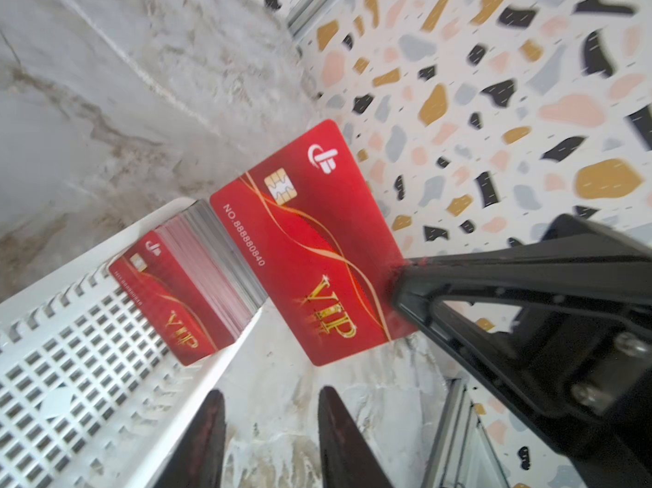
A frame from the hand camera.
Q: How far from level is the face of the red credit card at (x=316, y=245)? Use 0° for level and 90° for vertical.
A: 69°
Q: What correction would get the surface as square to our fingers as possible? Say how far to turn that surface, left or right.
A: turn it right by 9°
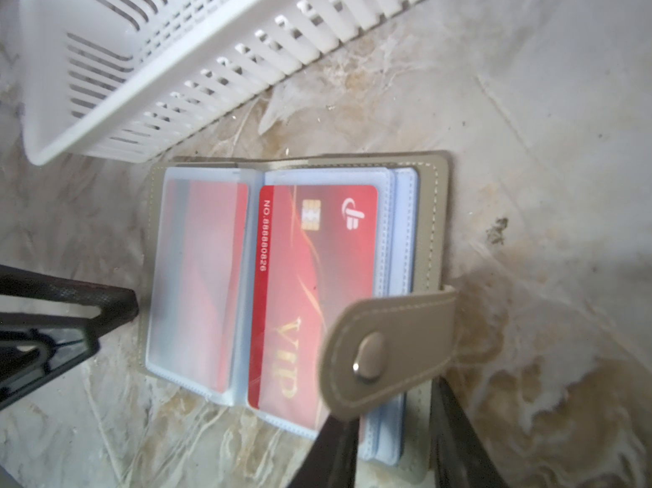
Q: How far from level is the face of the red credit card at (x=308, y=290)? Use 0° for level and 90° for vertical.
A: 1°
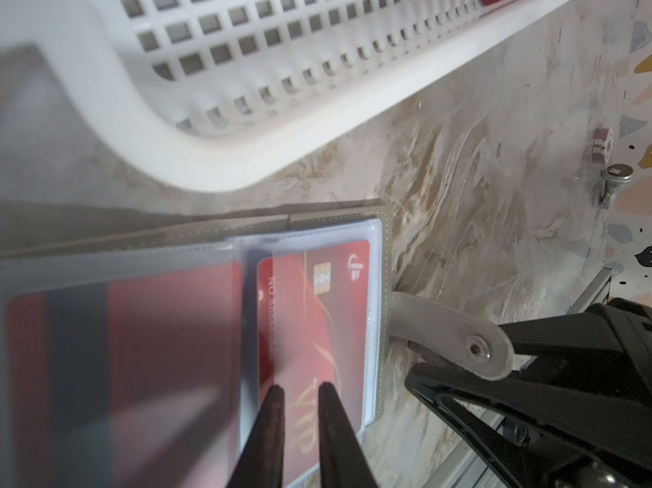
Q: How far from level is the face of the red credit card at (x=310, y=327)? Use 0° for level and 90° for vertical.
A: 5°
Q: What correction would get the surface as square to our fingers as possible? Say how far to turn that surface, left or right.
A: turn it left by 40°
